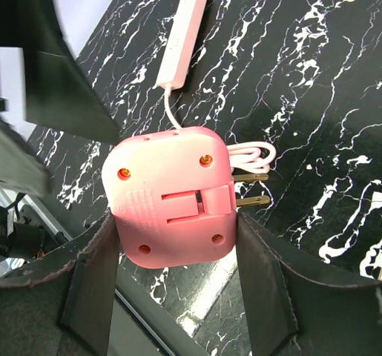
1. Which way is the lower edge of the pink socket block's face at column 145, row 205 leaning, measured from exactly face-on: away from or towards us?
Away from us
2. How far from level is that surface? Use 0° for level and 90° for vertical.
51°
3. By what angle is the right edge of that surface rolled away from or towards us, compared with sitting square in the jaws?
Away from us by 1°
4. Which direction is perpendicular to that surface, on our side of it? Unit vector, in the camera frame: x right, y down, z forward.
[0.04, 0.40, -0.92]
